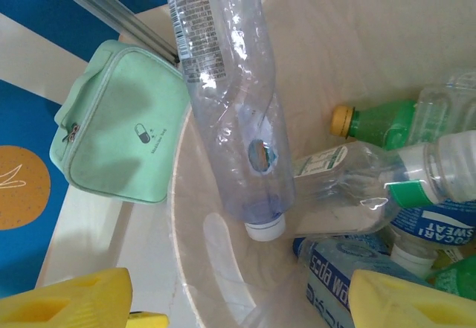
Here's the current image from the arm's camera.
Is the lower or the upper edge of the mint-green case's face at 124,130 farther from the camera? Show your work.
Normal (right, down, forward): [0.71, 0.36, -0.60]
Result: Lower

